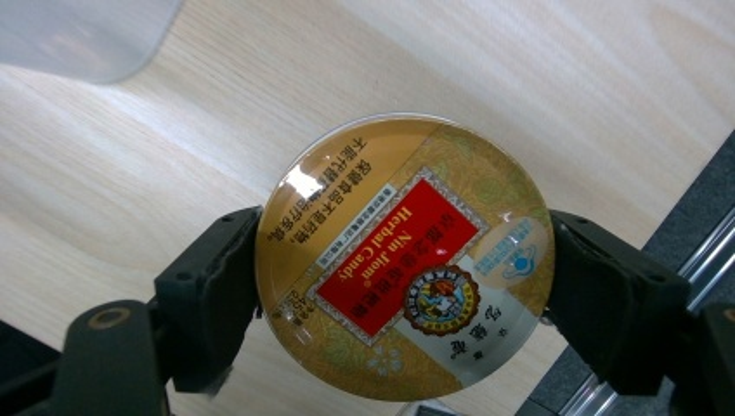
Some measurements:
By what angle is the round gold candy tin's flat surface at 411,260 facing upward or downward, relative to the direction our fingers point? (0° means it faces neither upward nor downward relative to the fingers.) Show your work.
Normal (right, down, forward): [-0.01, 0.14, -0.99]
Fingers: [-0.01, -0.31, 0.95]
Result: Up by 10°
